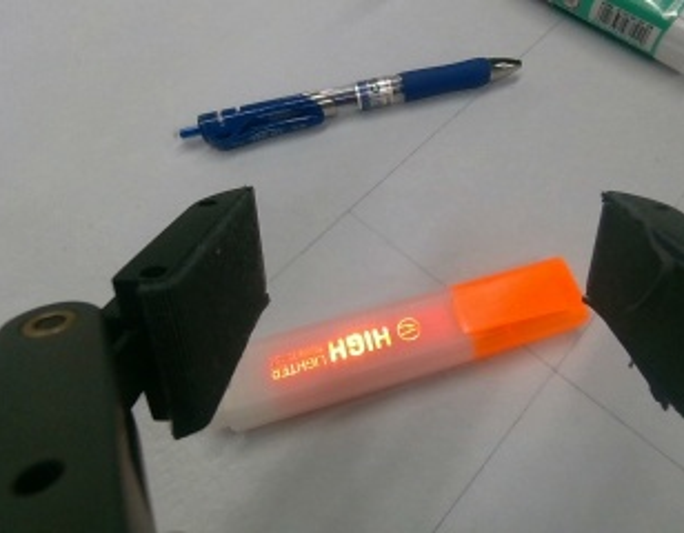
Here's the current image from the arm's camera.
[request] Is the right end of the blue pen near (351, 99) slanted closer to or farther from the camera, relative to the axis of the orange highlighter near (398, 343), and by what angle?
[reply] 0°
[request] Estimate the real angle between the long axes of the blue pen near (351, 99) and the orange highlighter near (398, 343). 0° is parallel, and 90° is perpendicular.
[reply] 1°
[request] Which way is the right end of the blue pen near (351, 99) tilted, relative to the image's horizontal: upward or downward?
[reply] up
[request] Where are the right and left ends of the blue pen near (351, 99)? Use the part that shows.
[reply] (520, 61) and (181, 137)
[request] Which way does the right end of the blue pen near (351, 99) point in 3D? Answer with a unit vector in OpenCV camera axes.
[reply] (0.97, -0.25, -0.01)
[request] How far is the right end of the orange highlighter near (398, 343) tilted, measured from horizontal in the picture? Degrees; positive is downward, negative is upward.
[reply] -17
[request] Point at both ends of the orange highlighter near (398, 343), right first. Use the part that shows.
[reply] (579, 289) and (212, 398)
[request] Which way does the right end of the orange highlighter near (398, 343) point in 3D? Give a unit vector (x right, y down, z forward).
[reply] (0.96, -0.27, -0.02)
